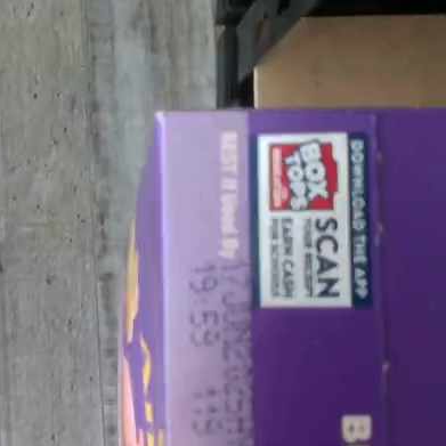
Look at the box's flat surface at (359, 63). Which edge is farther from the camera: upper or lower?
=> The upper edge.
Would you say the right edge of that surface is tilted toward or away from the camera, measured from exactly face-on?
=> Away from the camera.
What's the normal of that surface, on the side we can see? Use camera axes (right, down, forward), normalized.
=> [0.21, -0.09, -0.97]
